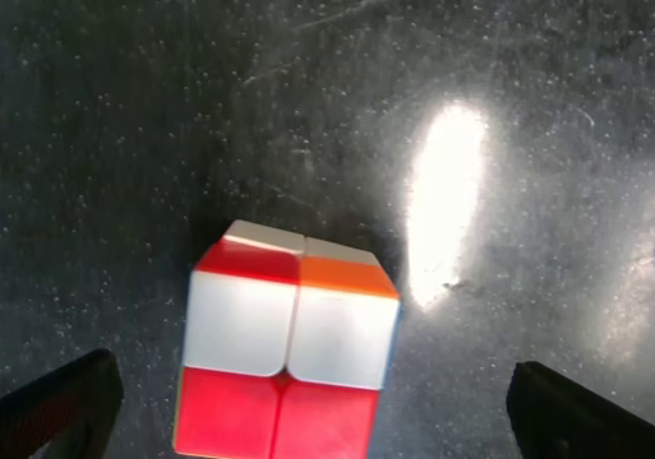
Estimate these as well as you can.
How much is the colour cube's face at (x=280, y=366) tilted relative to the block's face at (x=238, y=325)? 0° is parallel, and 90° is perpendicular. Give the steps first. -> Normal (right, down, forward): [0.09, 0.16, -0.98]
Other normal: [0.09, 0.16, -0.98]
Result: 0 degrees
